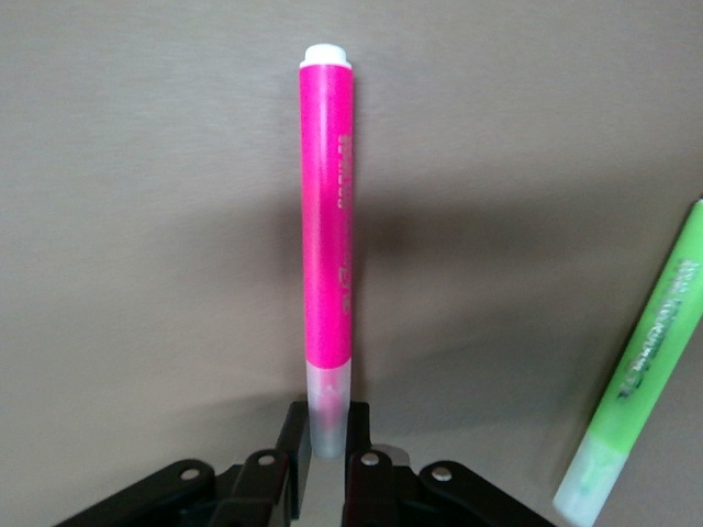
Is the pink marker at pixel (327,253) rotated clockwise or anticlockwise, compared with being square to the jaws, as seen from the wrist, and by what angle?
3° clockwise
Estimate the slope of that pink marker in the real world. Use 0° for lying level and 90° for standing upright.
0°
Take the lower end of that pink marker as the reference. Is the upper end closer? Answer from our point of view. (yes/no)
yes
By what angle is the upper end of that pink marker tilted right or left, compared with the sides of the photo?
0°
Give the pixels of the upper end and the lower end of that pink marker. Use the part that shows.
(329,44) and (326,457)
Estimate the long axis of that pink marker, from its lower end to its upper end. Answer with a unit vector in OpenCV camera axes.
[0.02, -0.96, -0.29]
